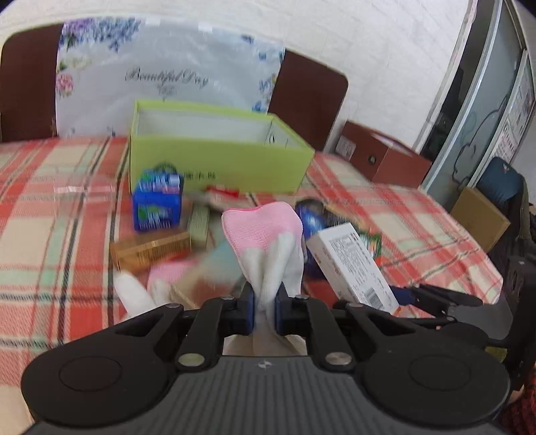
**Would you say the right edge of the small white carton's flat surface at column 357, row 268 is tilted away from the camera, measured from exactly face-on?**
Yes

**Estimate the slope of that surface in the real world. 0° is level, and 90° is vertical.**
18 deg

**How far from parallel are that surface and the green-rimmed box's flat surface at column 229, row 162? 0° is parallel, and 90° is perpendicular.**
74 deg

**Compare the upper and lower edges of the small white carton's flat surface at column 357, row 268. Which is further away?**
The upper edge

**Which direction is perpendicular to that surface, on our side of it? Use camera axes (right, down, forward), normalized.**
(0.47, -0.53, -0.71)

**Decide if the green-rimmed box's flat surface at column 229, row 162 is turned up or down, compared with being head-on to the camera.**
Down

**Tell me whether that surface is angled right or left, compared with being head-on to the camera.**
Right

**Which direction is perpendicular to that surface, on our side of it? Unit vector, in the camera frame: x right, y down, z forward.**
(0.40, 0.67, -0.62)

